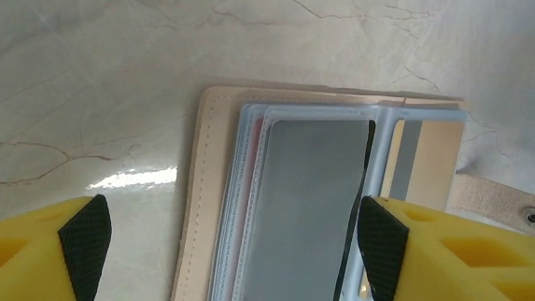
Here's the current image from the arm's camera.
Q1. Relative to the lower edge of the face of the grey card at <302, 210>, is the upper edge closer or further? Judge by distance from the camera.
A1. closer

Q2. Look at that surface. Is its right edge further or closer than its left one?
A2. further

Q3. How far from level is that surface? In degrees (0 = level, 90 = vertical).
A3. 1°

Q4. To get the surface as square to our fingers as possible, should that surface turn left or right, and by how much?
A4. turn it left by 28°

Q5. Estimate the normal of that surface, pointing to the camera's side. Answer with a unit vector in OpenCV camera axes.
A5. [0.54, 0.35, -0.77]

